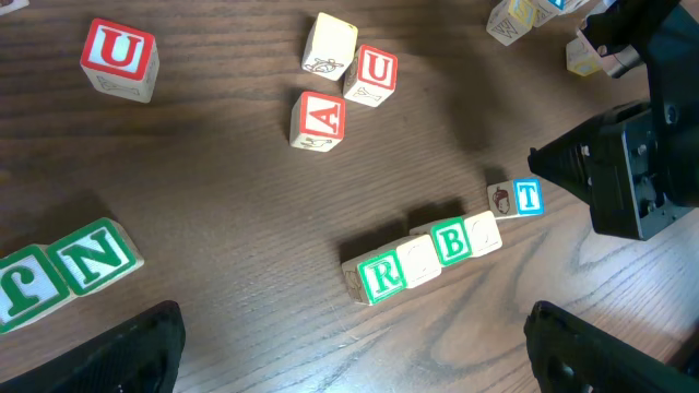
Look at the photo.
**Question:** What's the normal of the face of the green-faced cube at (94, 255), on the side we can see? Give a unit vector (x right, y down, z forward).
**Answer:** (0.38, -0.16, -0.91)

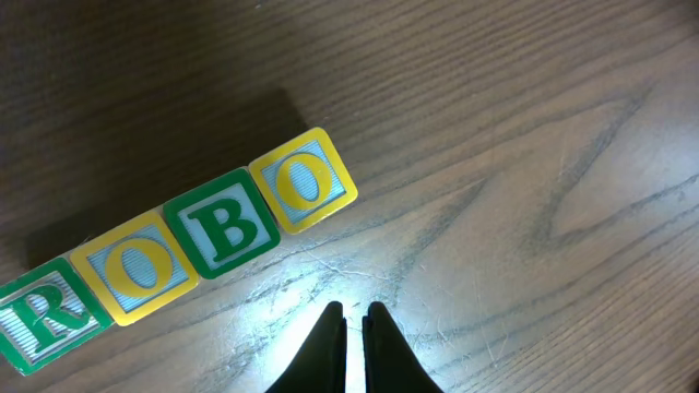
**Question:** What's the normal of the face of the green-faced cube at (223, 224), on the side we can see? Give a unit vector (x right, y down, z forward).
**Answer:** (0.24, 0.10, -0.97)

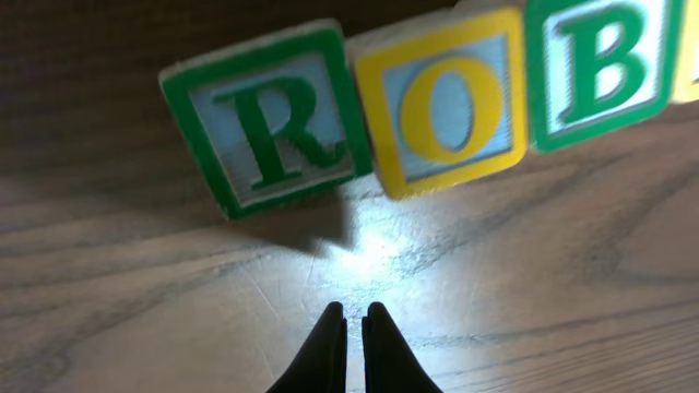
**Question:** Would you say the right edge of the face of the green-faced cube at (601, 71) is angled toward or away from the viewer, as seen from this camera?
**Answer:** Away

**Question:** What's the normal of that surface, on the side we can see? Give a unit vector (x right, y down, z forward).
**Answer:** (0.14, 0.42, -0.90)

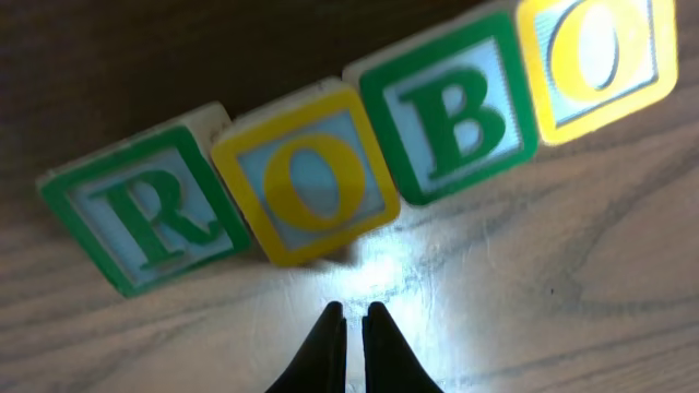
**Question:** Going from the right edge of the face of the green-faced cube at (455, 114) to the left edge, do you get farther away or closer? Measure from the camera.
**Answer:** Closer

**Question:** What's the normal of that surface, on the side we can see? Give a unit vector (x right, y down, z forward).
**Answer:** (0.10, 0.33, -0.94)

